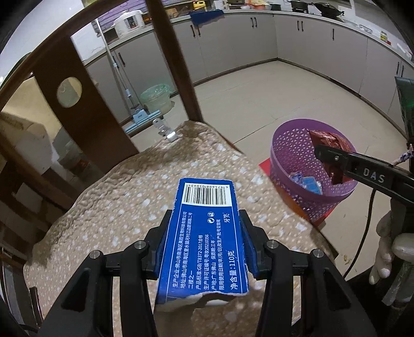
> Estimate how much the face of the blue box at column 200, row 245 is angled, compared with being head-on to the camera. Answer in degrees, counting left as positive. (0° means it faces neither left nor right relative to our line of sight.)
-3
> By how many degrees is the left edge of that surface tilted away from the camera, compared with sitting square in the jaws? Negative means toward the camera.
-3
